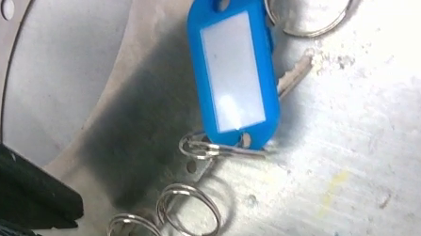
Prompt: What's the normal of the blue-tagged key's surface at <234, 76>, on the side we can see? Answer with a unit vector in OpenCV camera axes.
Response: [-0.40, -0.09, -0.91]

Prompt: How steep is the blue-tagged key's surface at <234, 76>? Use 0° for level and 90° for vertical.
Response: 7 degrees

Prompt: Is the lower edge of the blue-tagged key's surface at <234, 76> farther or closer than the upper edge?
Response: closer

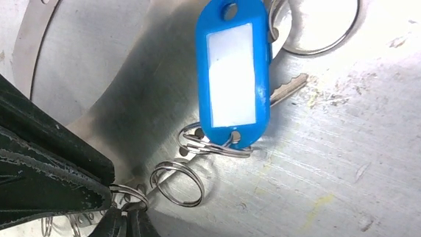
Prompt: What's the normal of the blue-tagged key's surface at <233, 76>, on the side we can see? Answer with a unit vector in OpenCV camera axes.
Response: [-0.36, 0.01, -0.93]

